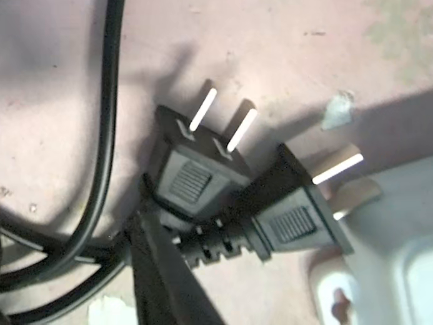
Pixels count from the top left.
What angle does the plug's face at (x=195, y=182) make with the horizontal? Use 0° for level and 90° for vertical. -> 7 deg
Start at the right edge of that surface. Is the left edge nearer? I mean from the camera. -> yes
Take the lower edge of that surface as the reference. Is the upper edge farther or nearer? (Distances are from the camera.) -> nearer
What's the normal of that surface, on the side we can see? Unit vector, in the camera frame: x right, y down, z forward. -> [0.31, 0.60, -0.74]
